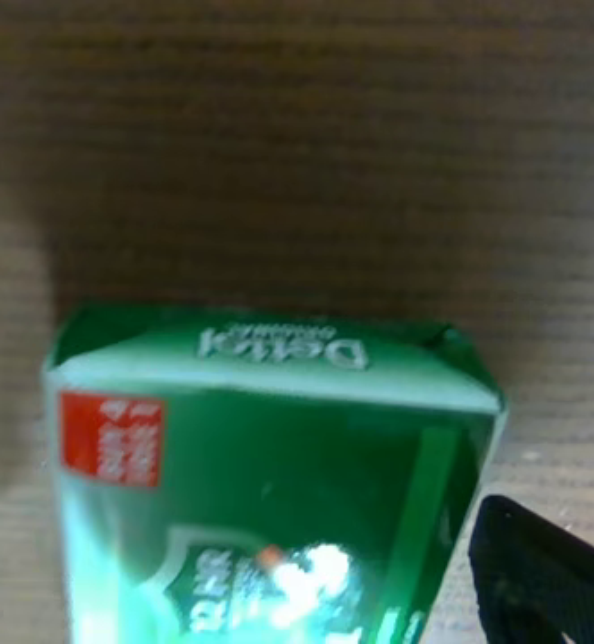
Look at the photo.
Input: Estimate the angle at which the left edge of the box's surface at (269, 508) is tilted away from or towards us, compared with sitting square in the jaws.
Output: 0 degrees
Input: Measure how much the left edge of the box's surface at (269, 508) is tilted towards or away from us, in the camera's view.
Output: towards us by 6 degrees
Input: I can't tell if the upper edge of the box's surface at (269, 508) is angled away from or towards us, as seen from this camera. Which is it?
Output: towards us
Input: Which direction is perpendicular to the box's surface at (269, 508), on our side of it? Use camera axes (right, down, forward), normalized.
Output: [0.13, 0.35, -0.93]
